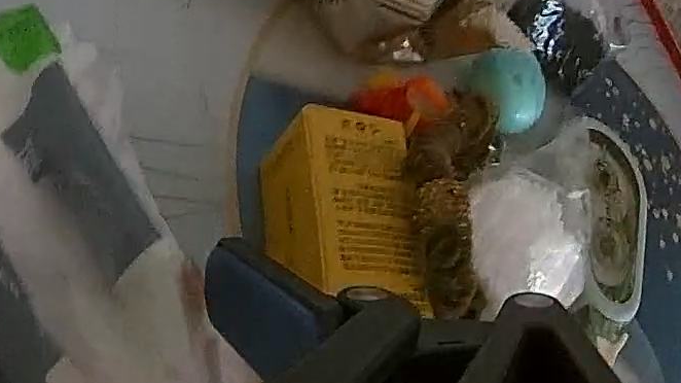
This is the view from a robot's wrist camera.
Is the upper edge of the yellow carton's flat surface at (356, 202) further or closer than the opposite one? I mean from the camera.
further
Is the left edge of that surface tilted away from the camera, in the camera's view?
nope
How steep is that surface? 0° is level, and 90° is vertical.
5 degrees
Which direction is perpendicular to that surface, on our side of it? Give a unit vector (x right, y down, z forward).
[0.40, -0.49, -0.78]
